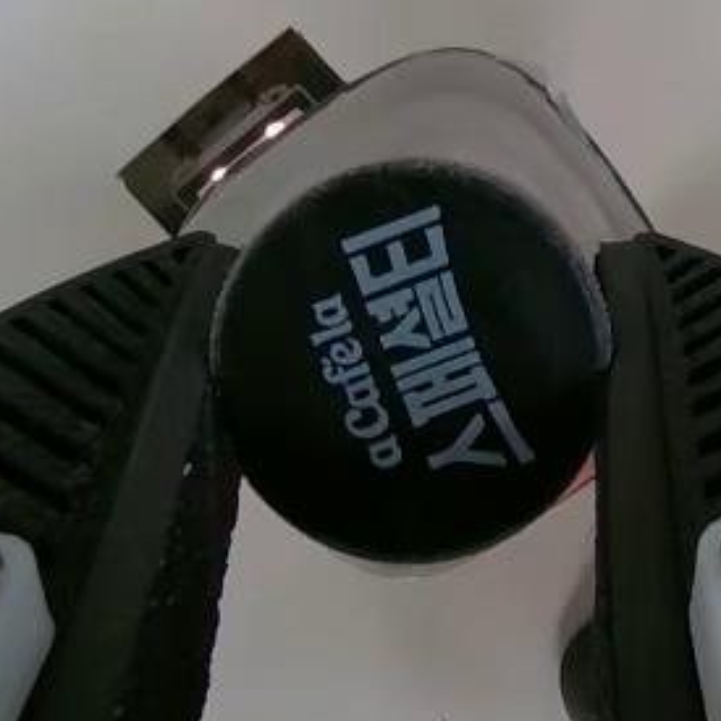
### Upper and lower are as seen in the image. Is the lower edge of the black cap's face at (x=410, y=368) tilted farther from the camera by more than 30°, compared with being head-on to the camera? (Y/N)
N

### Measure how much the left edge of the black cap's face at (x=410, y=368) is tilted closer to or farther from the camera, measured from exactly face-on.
3° farther from the camera

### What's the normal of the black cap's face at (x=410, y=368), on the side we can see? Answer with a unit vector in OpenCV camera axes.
(-0.10, 0.33, -0.94)

